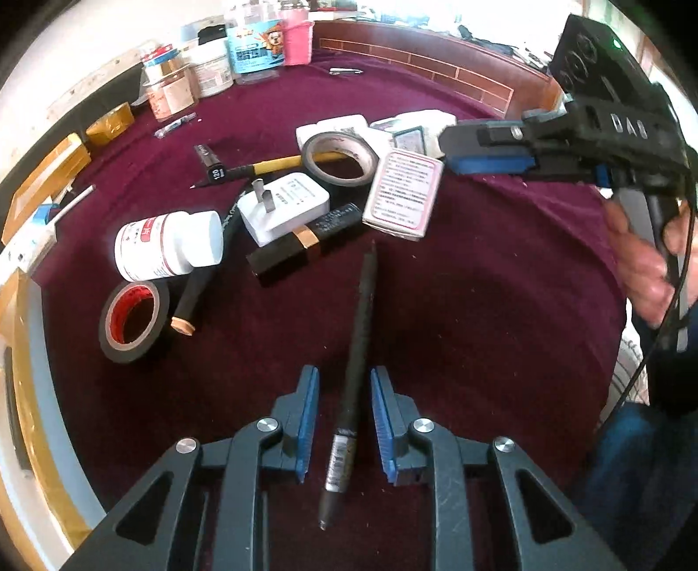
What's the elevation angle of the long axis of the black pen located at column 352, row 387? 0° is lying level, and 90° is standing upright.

4°

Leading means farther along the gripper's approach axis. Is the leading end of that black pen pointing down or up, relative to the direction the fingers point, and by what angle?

up by 44°

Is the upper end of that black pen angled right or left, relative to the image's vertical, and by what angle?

right by 9°

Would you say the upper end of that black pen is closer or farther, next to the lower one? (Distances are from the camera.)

farther

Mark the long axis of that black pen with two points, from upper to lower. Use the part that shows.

column 373, row 241 and column 328, row 530

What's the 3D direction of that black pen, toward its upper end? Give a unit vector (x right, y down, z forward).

x=0.14, y=-0.81, z=0.57

